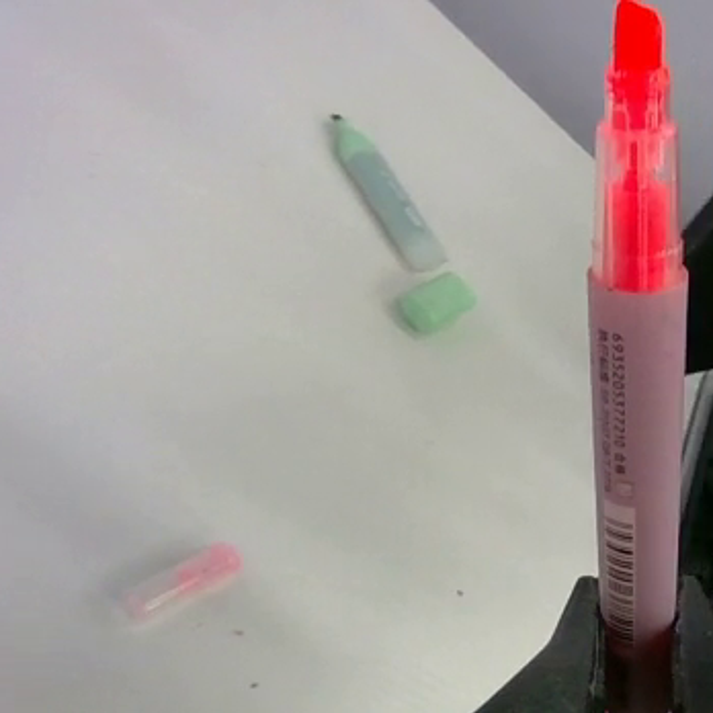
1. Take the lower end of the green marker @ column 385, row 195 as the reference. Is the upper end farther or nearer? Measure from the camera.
farther
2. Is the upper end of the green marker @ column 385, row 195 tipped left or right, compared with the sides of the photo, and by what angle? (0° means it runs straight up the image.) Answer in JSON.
{"direction": "left", "degrees": 34}
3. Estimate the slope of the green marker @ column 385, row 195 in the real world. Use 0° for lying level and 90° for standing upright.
1 degree
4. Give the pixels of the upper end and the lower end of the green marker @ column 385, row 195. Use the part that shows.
column 331, row 116 and column 434, row 268
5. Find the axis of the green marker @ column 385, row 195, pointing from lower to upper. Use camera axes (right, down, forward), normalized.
[-0.51, -0.80, 0.32]
